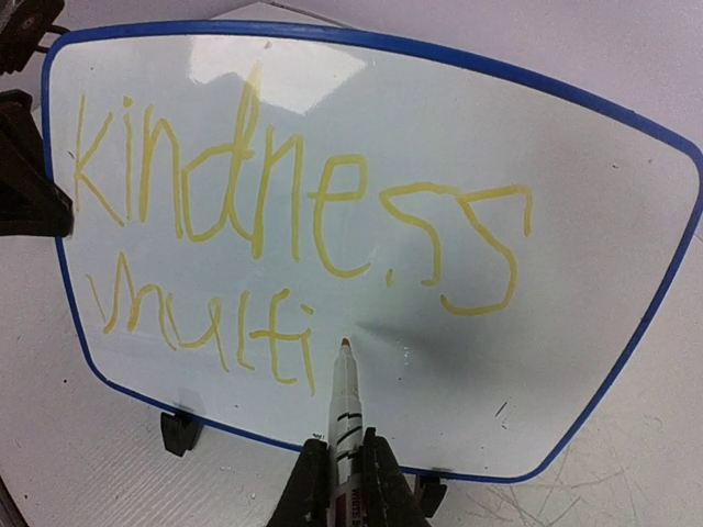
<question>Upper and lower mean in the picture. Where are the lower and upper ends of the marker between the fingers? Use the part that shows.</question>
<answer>(346, 526) and (346, 338)</answer>
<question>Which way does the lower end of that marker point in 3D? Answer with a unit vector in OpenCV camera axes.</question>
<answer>x=0.01, y=0.28, z=-0.96</answer>
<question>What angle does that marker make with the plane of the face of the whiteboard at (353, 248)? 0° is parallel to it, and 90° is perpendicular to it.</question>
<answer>76 degrees</answer>
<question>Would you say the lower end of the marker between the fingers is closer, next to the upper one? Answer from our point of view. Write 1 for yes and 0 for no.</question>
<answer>1</answer>
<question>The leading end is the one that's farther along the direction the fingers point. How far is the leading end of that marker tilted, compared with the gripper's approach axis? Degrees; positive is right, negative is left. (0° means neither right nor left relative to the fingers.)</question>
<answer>0</answer>
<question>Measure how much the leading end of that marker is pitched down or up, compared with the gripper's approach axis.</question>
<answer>10 degrees down</answer>
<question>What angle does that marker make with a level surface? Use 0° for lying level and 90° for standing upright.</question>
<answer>41 degrees</answer>
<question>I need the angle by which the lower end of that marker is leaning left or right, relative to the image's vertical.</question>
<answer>0 degrees</answer>
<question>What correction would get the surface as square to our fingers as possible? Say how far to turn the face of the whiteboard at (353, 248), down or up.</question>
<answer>turn it 1 degree up</answer>
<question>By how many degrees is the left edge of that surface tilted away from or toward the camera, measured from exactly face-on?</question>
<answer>8 degrees away</answer>
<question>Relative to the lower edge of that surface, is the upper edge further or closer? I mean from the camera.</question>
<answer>closer</answer>
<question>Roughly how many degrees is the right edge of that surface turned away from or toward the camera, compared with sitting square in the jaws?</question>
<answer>9 degrees toward</answer>
